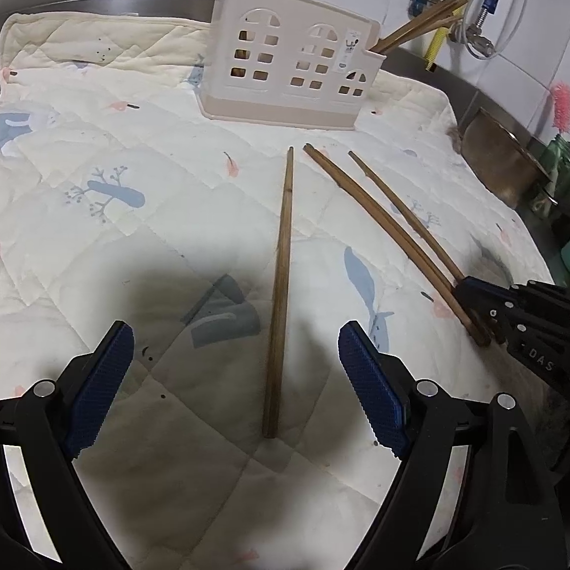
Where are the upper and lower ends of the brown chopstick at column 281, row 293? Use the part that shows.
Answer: column 288, row 147 and column 266, row 438
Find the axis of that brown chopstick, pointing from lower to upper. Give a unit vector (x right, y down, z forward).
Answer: (0.05, -0.83, 0.56)
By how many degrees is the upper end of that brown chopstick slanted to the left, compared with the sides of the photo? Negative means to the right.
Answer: -4
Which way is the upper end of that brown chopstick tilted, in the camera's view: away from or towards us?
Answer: Away from us
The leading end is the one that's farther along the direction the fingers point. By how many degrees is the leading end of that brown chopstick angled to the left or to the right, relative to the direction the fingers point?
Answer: 10 degrees to the right
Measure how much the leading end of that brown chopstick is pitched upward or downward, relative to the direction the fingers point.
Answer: 34 degrees upward
